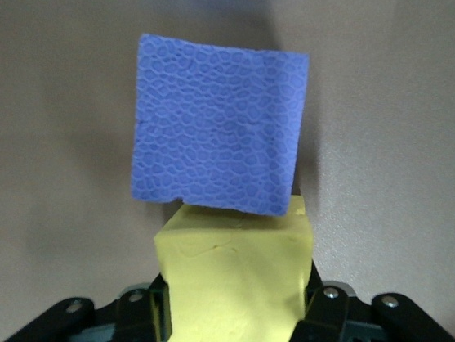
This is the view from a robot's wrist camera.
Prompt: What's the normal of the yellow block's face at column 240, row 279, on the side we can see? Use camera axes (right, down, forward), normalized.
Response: [-0.12, 0.23, -0.97]

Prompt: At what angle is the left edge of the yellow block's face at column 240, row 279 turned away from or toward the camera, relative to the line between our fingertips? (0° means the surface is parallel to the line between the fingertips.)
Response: 1° away from the camera.

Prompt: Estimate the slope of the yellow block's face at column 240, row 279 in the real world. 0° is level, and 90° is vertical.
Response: 2°.

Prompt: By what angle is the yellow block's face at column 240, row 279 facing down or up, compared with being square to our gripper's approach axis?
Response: 2° down.

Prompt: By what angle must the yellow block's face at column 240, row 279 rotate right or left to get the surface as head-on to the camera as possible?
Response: Turn it 5° right.

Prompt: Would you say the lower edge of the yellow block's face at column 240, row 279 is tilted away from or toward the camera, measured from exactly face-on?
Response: Away from the camera.

